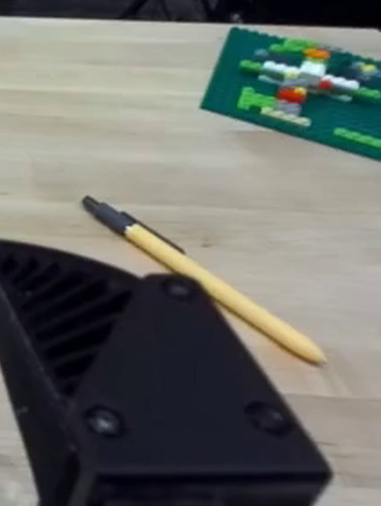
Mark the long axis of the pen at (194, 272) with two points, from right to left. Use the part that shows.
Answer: (323, 362) and (85, 197)
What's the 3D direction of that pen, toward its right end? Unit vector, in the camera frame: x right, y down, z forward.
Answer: x=0.78, y=0.59, z=-0.21
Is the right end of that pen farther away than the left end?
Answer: no
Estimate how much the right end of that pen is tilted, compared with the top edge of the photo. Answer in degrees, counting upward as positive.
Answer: -35
